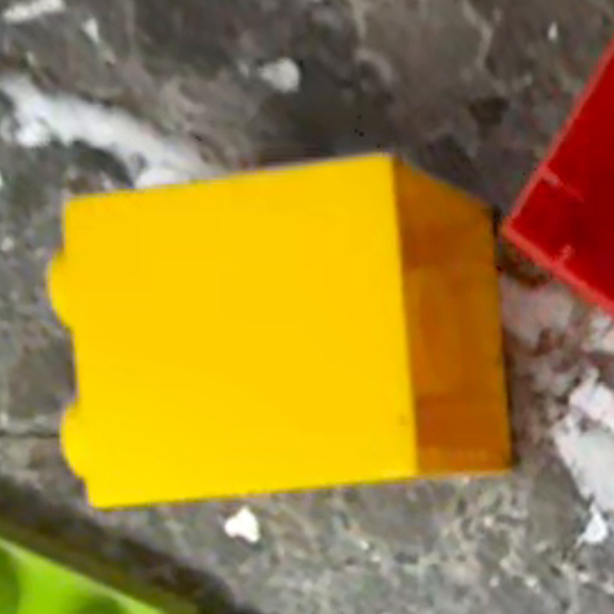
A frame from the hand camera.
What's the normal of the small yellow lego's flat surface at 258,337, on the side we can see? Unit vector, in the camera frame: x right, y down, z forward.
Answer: (-0.43, -0.06, -0.90)
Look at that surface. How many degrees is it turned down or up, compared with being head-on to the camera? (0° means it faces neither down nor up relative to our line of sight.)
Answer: 3 degrees up
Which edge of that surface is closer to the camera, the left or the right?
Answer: right
